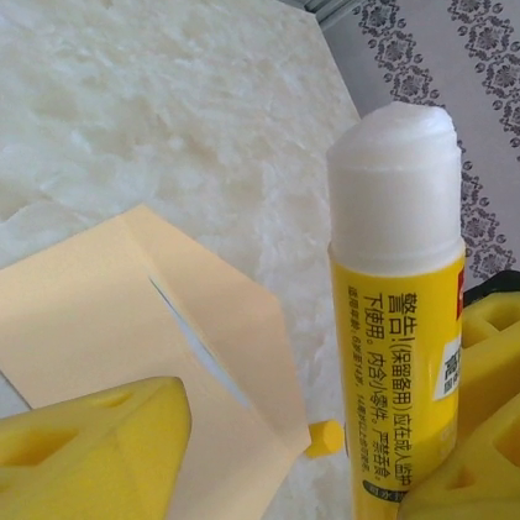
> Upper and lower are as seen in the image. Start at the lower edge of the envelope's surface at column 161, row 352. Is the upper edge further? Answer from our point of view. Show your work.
Normal (right, down, forward): (0.67, -0.36, -0.65)
Result: Yes.
